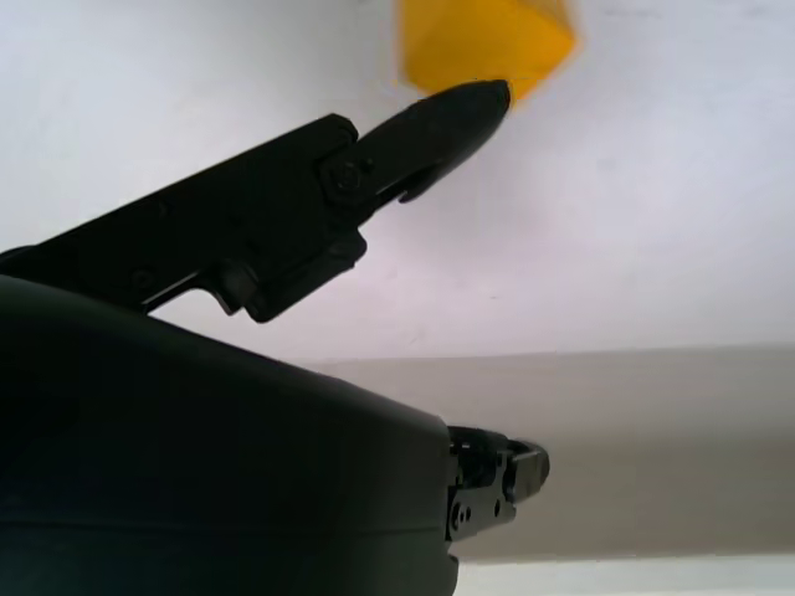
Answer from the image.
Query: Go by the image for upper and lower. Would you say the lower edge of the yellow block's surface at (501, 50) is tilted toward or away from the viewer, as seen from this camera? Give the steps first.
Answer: Normal (right, down, forward): [0.02, 0.88, -0.47]
Result: away from the viewer
